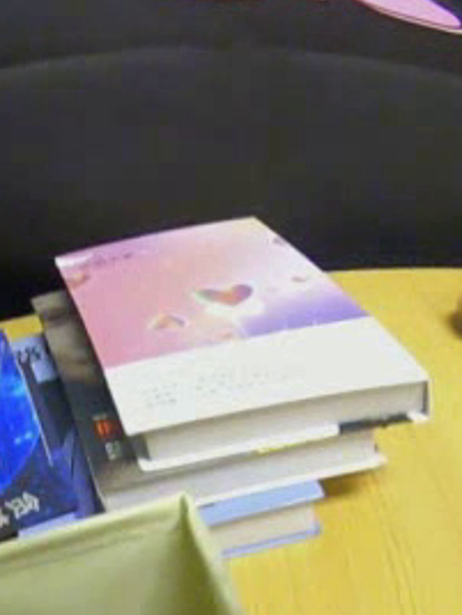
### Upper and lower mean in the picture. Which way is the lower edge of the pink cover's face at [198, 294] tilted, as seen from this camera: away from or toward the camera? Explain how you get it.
Normal (right, down, forward): [-0.16, -0.85, -0.49]
Result: Toward the camera

